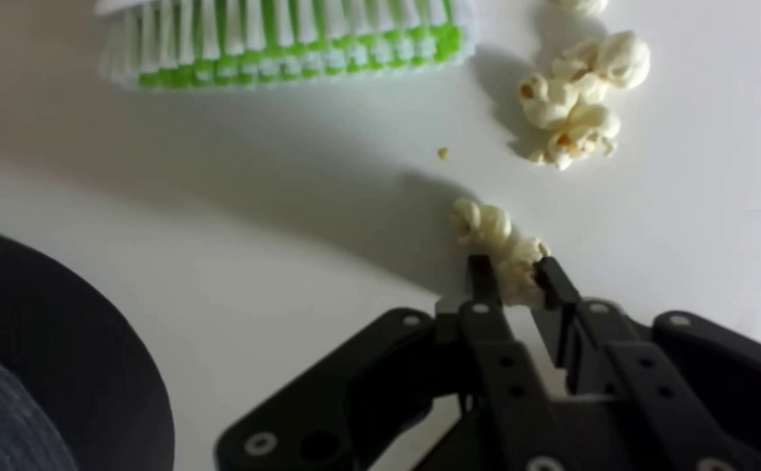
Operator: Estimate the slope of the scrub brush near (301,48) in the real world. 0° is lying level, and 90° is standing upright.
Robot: 1 deg.
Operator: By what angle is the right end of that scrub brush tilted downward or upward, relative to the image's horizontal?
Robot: 2 deg upward.
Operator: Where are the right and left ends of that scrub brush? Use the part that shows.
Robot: (477,40) and (96,56)
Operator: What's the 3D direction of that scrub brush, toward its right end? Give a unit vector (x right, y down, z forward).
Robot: [1.00, -0.06, -0.05]
